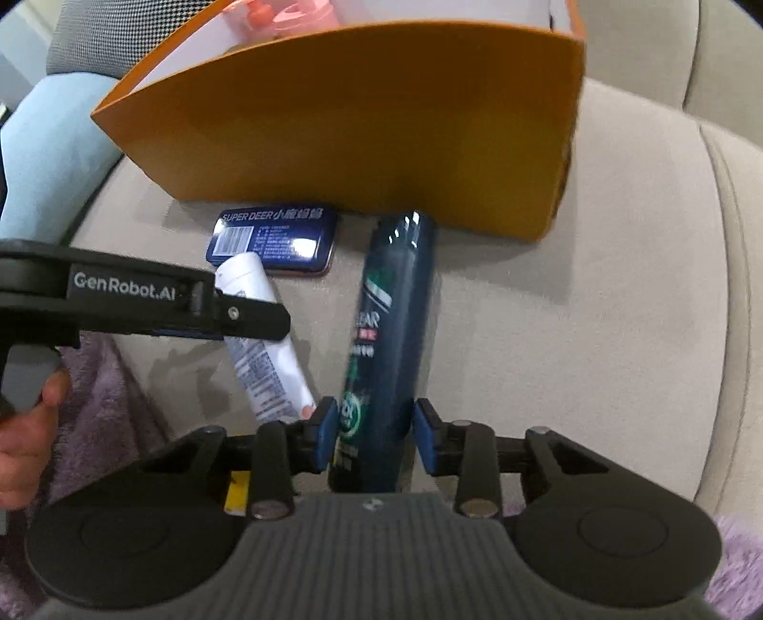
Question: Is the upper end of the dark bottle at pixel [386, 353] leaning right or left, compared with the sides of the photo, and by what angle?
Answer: 9 deg right

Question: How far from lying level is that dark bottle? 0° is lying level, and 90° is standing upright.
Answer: 9 deg

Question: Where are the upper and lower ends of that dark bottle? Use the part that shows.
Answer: [408, 210] and [363, 496]

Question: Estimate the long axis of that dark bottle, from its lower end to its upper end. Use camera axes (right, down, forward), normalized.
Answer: x=0.16, y=-0.97, z=0.18

